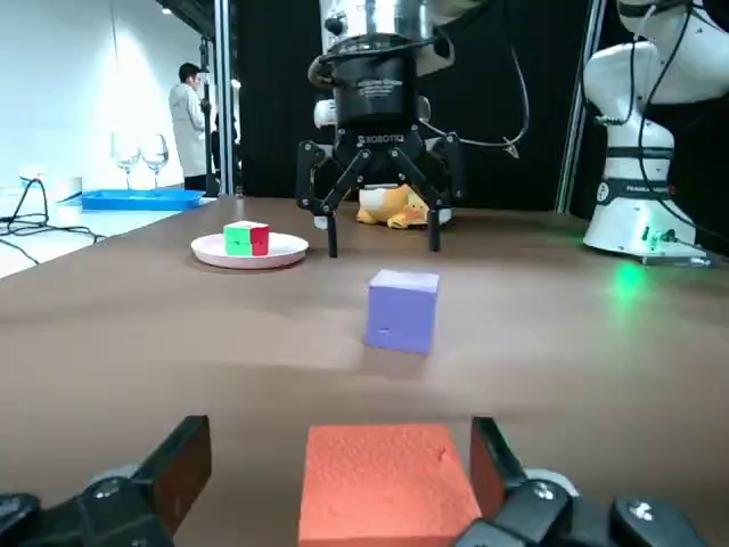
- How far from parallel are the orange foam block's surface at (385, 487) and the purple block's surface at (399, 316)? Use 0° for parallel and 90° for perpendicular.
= 88°
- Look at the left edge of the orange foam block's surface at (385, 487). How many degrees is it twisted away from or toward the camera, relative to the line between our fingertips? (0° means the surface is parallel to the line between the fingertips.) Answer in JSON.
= {"direction": "toward", "degrees": 3}
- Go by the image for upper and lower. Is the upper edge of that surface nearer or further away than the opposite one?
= further away
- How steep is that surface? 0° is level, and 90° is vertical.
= 0°
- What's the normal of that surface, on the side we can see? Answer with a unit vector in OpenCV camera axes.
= (0.04, -0.96, -0.27)
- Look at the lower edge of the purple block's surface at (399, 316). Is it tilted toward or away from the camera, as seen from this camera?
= away
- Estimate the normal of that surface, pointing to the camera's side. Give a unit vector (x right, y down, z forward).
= (-0.19, 0.29, -0.94)
